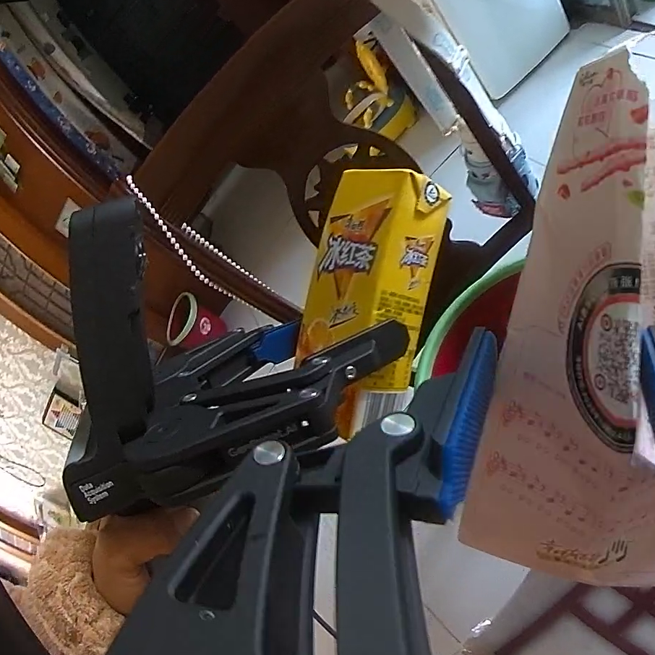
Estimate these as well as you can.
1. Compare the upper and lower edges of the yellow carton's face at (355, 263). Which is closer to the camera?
The lower edge.
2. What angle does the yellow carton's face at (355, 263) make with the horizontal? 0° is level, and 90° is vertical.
15 degrees.
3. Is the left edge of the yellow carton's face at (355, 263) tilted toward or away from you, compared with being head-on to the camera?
Away from me.
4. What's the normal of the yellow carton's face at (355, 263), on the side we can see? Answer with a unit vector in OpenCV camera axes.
[-0.78, -0.10, -0.62]
